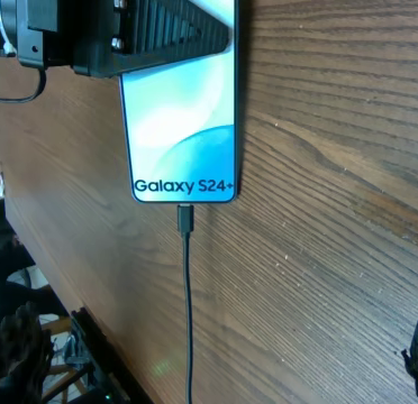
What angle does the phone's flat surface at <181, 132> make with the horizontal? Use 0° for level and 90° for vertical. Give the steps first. Normal (right, down, forward): (-0.12, 0.38, -0.92)
Up: (-0.75, 0.16, -0.64)
Result: 43 degrees.
